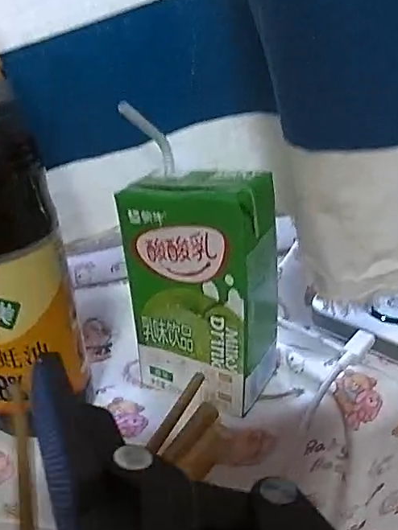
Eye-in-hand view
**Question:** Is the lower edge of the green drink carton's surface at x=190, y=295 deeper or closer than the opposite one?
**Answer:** Deeper.

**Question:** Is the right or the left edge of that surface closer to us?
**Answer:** The right edge.

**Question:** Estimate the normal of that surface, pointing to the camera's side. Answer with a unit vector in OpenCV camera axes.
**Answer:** (-0.48, 0.39, -0.78)

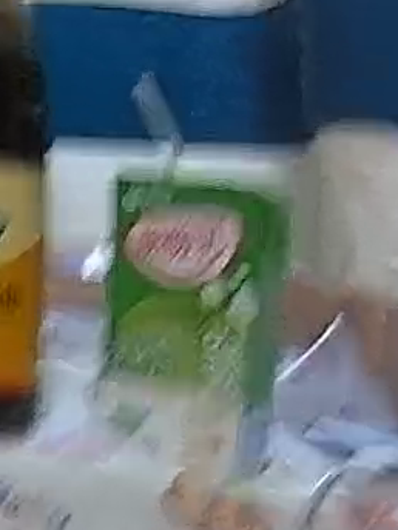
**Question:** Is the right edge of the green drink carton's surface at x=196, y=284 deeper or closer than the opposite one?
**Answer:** Closer.

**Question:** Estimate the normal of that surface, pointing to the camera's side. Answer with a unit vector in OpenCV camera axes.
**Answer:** (-0.35, -0.10, -0.93)

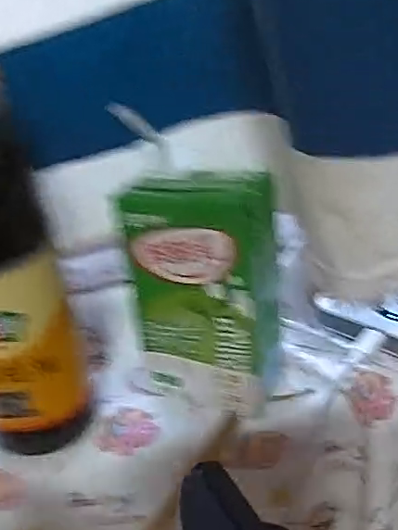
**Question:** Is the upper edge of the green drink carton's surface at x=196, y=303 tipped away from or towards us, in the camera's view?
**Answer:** Towards us.

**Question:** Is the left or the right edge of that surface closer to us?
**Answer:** The right edge.

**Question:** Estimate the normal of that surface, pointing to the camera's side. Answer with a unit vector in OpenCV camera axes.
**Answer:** (-0.42, 0.42, -0.81)

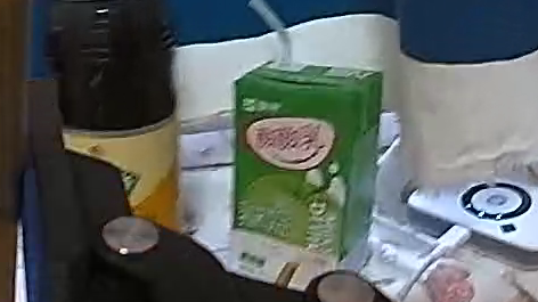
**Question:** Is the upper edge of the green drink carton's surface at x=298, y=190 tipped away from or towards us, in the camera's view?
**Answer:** Towards us.

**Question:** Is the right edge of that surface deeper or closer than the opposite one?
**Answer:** Closer.

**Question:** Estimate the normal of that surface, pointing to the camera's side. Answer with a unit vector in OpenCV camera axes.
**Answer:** (-0.48, 0.34, -0.81)

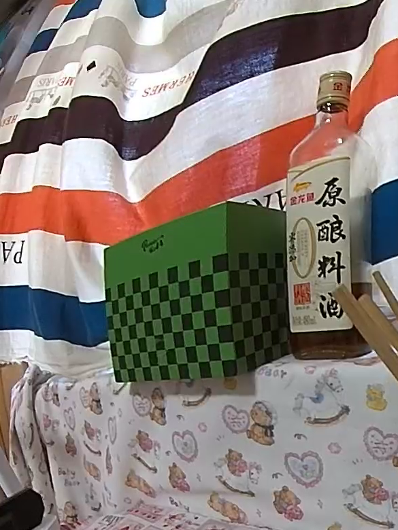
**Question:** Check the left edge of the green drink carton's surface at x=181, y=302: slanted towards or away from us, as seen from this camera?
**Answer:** Away from us.

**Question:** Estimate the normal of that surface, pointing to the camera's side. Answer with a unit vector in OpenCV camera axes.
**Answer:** (-0.68, 0.01, -0.73)

